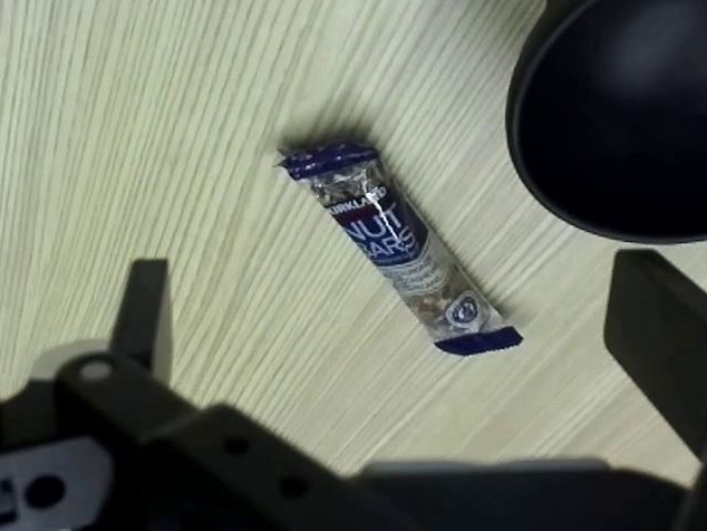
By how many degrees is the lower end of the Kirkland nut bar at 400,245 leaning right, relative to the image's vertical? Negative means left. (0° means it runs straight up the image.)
39
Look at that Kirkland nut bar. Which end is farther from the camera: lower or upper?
lower
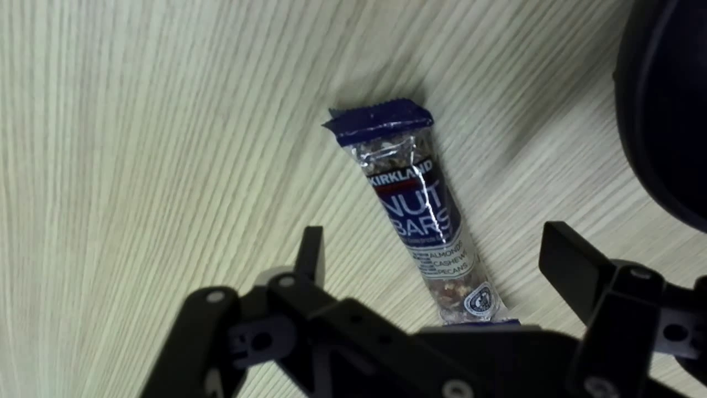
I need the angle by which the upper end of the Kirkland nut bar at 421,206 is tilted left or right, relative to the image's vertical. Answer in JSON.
{"direction": "left", "degrees": 24}
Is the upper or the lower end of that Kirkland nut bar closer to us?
upper
